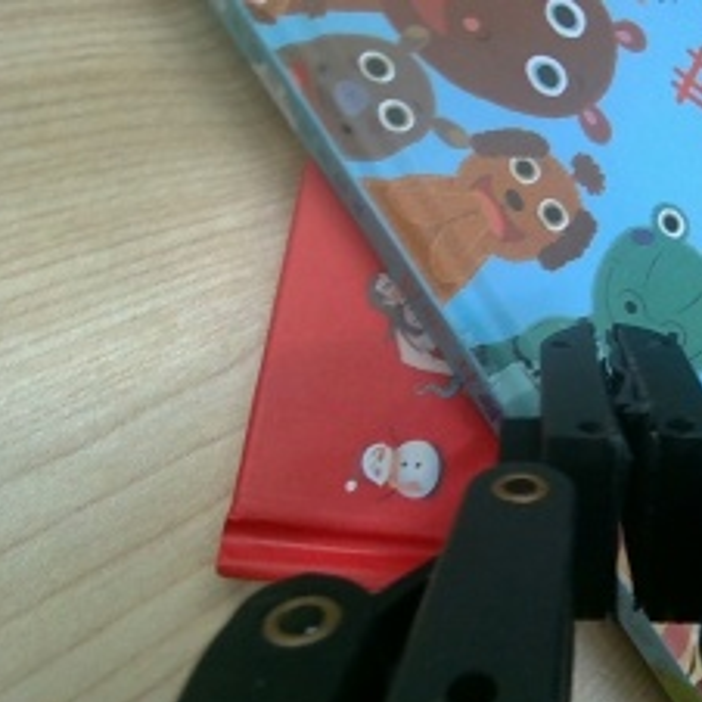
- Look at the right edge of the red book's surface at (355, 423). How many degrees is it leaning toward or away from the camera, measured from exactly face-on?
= 8 deg away.
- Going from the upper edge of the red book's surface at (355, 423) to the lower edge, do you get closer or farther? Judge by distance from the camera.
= Closer.
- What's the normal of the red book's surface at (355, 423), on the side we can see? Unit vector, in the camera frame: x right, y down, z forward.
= [0.13, -0.24, -0.96]
